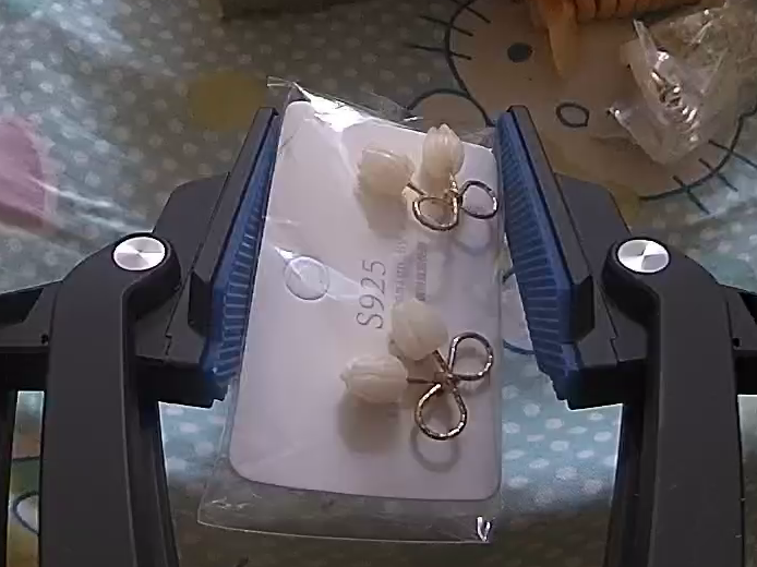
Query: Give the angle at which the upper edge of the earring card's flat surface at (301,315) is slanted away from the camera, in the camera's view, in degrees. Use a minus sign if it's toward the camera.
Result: 3
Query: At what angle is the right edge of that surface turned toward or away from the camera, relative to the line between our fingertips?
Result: away by 2°
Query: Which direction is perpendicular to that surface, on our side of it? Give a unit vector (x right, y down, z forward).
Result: [0.04, -0.10, -0.99]
